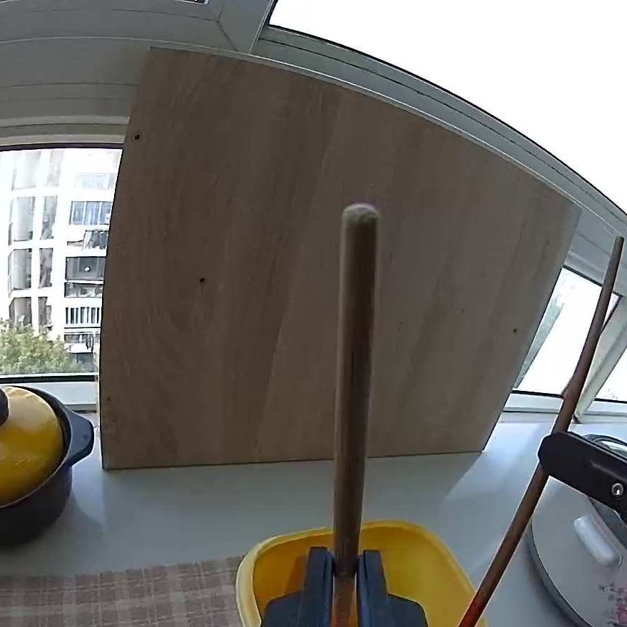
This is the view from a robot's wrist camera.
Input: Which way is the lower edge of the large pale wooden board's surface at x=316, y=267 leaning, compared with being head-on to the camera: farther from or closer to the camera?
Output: farther
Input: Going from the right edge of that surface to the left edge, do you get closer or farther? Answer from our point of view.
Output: closer
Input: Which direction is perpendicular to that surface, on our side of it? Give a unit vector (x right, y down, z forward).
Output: (0.36, 0.33, -0.87)
